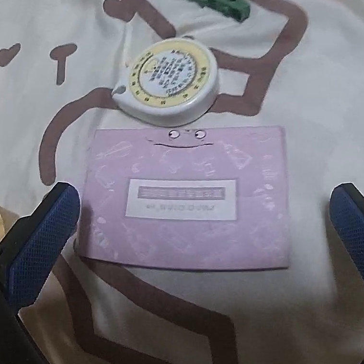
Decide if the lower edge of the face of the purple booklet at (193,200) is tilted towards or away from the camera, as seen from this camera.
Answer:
towards the camera
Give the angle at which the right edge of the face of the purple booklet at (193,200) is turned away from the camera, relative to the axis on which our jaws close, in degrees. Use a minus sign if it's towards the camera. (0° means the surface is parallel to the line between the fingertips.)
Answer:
-6
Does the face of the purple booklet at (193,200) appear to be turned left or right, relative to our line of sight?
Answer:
left
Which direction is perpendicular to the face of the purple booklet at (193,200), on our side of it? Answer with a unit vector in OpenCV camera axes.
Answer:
[-0.17, -0.31, -0.94]
